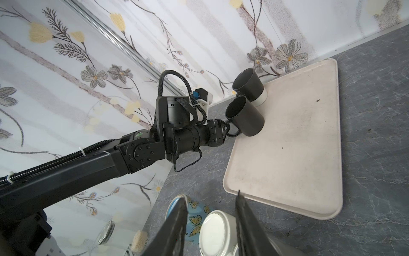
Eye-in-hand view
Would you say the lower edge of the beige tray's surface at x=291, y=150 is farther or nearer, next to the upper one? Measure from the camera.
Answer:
nearer
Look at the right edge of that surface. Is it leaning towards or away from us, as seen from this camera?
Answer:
towards
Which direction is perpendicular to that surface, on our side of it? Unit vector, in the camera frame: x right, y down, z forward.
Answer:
(-0.72, -0.54, -0.43)
